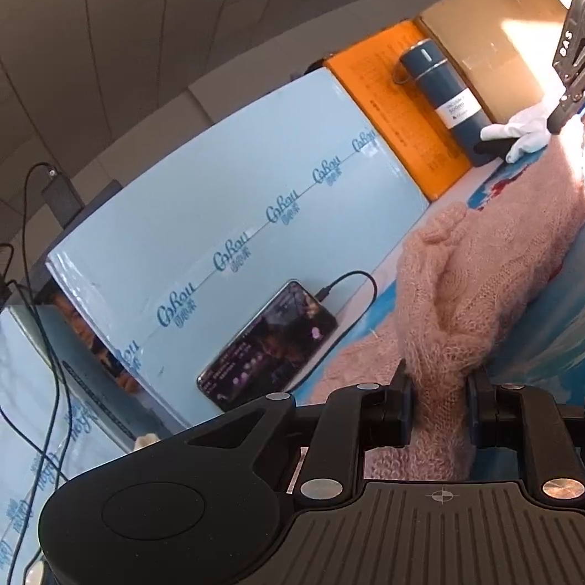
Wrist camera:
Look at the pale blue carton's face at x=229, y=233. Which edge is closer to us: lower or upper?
The lower edge
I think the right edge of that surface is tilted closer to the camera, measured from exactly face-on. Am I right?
No
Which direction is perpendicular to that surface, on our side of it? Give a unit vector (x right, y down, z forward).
x=0.37, y=-0.18, z=-0.91
